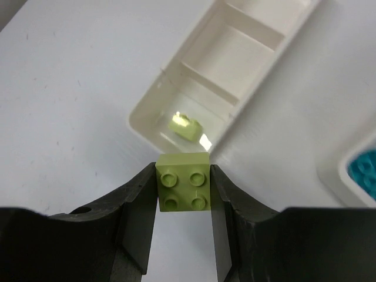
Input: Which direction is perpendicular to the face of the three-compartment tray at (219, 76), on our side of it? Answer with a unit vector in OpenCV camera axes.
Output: [-0.18, -0.11, -0.98]
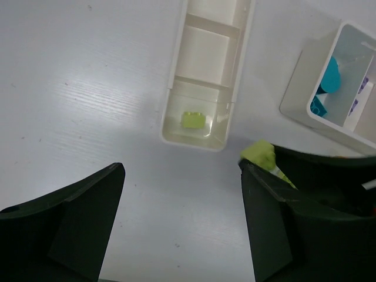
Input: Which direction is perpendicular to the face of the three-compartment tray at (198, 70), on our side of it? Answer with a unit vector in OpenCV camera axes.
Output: [0.20, 0.12, -0.97]
